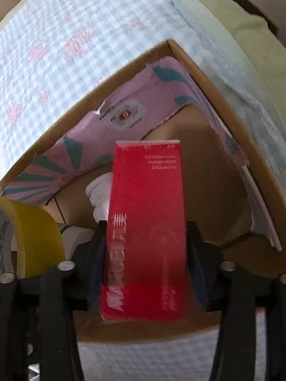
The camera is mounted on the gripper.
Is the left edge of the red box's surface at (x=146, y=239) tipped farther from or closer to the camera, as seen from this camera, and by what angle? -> 2° farther from the camera
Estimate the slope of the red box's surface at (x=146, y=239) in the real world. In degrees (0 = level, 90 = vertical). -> 32°
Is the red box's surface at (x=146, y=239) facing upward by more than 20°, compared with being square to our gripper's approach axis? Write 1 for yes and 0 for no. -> 1
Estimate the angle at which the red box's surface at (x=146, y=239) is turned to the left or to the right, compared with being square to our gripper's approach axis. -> 3° to the left
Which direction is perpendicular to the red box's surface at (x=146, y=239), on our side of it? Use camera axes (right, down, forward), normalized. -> (-0.05, -0.35, -0.94)
